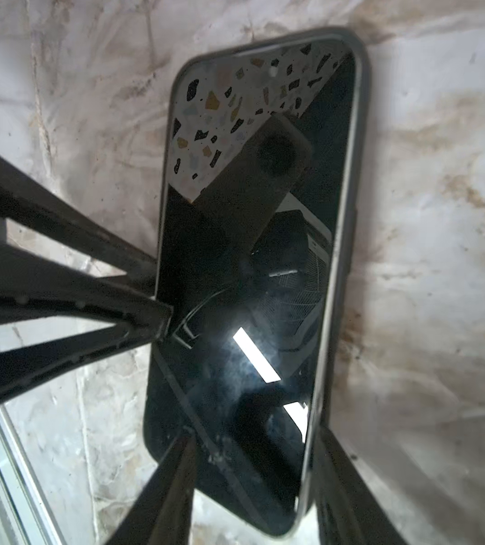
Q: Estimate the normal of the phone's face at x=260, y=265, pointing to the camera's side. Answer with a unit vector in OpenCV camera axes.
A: x=-0.51, y=0.03, z=-0.86
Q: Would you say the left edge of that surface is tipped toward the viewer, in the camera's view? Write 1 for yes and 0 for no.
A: 0
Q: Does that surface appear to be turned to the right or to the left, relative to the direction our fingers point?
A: left
